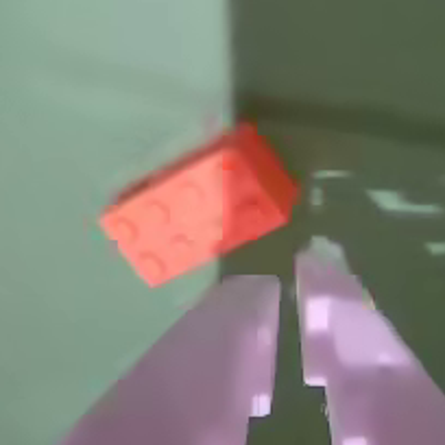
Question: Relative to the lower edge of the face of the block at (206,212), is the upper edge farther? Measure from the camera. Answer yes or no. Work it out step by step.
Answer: Normal (right, down, forward): x=-0.29, y=0.49, z=-0.82
Result: no

